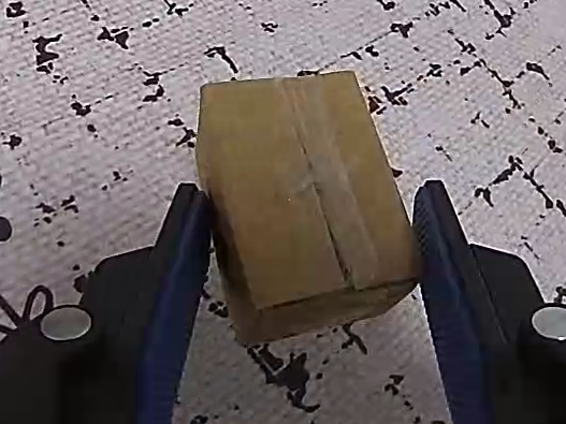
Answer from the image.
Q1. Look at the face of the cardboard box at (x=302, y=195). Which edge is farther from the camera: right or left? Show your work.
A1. Normal (right, down, forward): [0.11, -0.39, -0.92]
Result: right

